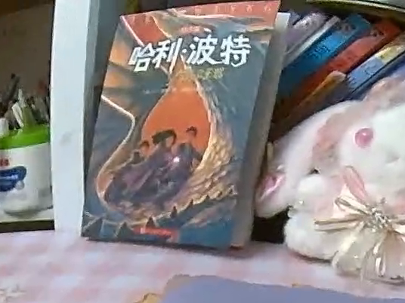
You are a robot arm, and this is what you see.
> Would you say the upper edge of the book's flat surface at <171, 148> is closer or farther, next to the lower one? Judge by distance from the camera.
farther
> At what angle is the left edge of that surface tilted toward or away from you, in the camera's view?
34 degrees away
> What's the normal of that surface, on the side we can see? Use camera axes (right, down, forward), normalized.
[-0.51, -0.13, -0.85]
